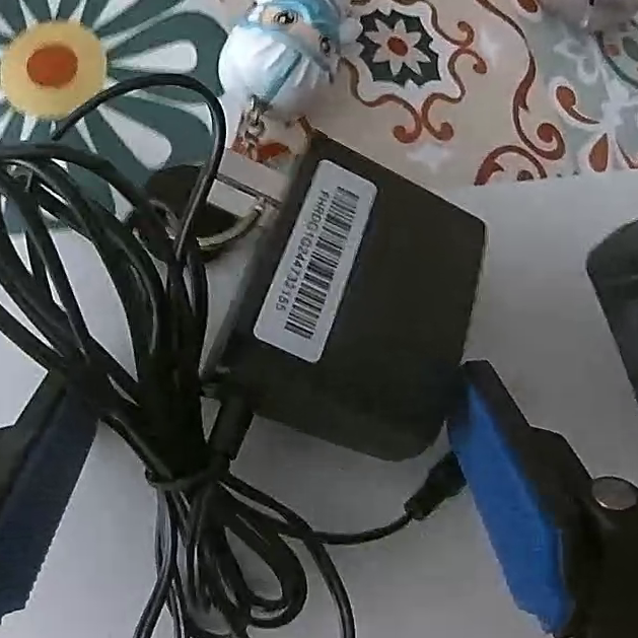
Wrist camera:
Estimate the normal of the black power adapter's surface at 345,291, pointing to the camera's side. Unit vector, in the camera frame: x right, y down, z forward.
x=0.34, y=-0.21, z=-0.91

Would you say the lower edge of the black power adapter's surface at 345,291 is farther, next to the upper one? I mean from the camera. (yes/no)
No.

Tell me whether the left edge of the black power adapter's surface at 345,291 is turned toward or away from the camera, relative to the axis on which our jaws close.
Toward the camera.

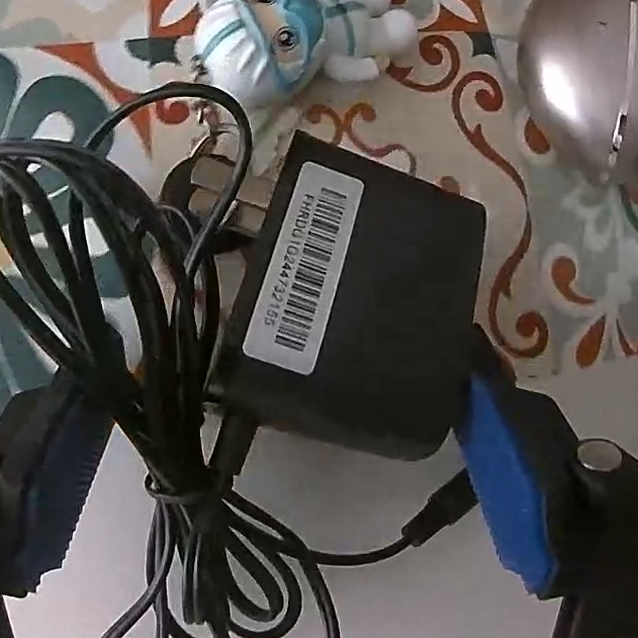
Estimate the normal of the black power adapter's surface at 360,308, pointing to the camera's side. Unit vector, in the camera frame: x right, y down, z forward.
x=0.20, y=-0.19, z=-0.96

